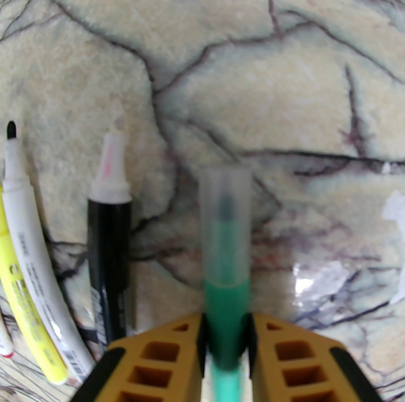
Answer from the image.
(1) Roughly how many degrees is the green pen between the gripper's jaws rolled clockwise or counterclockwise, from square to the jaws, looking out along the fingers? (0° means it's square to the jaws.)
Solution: 0°.
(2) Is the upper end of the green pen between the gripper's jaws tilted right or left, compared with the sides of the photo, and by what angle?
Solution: 1° right.
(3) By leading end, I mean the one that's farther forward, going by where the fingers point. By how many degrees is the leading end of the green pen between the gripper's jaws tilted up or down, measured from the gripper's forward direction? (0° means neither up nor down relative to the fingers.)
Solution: 70° up.
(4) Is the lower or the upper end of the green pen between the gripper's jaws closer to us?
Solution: Upper.
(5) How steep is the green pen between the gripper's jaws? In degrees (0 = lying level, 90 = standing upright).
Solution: 5°.
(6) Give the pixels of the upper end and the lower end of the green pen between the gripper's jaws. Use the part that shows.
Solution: x=228, y=165 and x=224, y=401
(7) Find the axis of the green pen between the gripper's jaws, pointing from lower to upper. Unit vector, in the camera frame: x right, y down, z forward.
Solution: x=0.00, y=-0.99, z=-0.15
